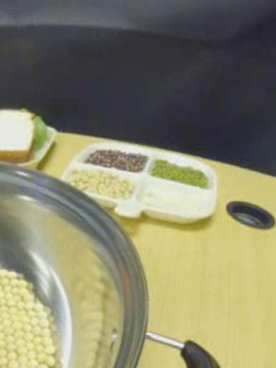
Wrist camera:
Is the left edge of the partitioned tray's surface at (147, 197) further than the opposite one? No.
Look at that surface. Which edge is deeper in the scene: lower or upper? The upper edge.
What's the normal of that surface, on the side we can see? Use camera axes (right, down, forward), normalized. (0.17, -0.89, -0.43)
